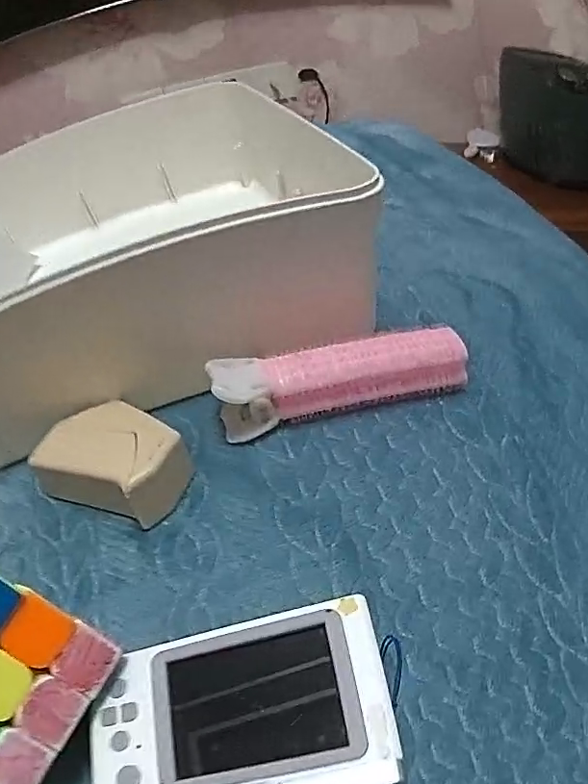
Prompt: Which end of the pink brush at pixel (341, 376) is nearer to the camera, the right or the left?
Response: left

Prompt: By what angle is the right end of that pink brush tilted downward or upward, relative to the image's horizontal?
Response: up by 11 deg

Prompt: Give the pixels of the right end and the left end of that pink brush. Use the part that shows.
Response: (468, 356) and (216, 405)

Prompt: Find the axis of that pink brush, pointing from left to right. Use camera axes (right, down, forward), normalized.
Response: (0.96, -0.24, 0.12)

